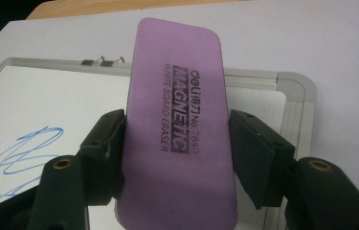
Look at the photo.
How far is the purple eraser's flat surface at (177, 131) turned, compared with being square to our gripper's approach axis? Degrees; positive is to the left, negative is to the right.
-7
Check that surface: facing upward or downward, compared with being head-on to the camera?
upward
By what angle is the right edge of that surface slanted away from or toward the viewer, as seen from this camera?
away from the viewer by 12°
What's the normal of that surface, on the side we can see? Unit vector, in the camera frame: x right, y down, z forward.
(0.20, -0.37, -0.91)
